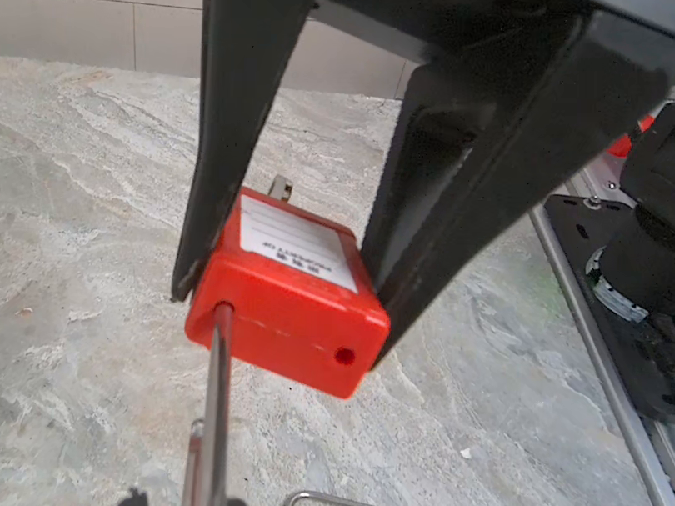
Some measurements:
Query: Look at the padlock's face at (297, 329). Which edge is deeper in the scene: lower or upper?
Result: the lower edge
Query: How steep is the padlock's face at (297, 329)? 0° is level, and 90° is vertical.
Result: 71 degrees
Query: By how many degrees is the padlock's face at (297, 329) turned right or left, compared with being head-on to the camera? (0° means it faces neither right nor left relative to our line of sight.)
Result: 5 degrees right
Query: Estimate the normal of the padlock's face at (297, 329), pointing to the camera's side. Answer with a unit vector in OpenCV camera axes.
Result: [0.14, 0.45, -0.88]
